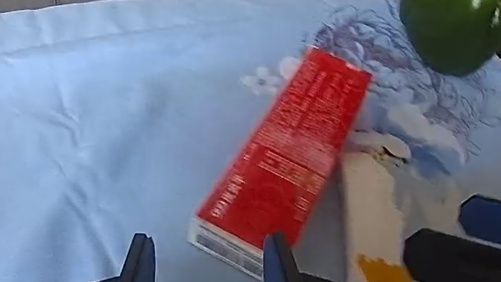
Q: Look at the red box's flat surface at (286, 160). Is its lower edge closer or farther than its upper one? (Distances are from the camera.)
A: closer
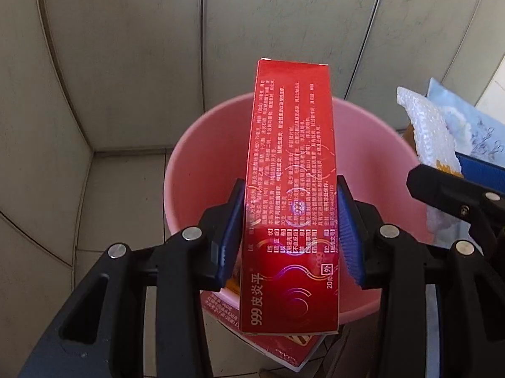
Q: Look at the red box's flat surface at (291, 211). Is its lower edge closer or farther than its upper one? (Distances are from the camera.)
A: closer
